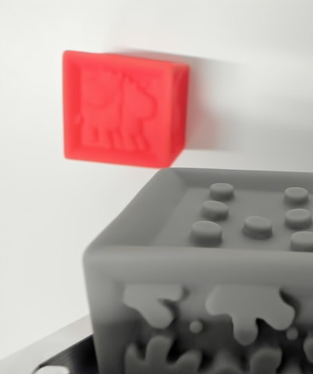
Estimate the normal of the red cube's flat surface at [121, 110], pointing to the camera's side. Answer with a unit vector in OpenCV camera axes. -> [-0.26, 0.24, -0.93]
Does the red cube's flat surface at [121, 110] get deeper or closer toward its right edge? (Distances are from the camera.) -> closer
